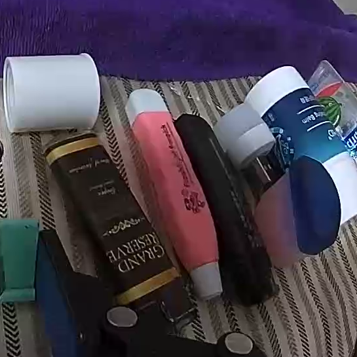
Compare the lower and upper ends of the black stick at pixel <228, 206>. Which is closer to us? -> The lower end
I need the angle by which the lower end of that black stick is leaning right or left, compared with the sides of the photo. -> Right by 19°
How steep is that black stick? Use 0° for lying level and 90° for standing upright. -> 1°
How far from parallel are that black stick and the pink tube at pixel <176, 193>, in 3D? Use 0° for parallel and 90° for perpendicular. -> 2°
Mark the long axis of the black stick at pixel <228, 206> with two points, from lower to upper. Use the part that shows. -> <256, 305> and <189, 110>
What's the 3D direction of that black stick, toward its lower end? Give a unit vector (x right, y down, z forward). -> x=0.32, y=0.87, z=-0.37
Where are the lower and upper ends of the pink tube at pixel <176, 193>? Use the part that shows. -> <209, 300> and <134, 90>
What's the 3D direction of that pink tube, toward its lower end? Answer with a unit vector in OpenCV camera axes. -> x=0.35, y=0.86, z=-0.36
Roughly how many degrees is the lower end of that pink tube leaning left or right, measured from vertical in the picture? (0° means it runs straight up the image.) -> Right by 20°
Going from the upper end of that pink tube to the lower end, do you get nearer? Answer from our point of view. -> Yes
